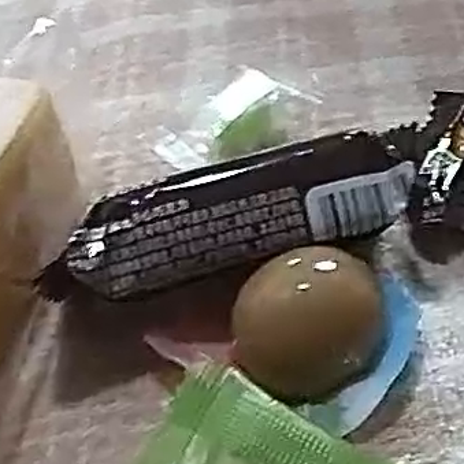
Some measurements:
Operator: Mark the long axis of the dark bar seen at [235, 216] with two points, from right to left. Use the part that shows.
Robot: [428, 167] and [47, 273]
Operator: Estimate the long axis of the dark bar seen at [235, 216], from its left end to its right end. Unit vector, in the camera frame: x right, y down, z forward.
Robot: x=0.97, y=-0.25, z=0.03
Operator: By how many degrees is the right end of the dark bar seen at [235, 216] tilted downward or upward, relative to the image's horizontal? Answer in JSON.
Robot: {"direction": "up", "degrees": 15}
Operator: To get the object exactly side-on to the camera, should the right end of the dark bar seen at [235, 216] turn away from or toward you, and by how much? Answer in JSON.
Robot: {"turn": "toward", "degrees": 2}
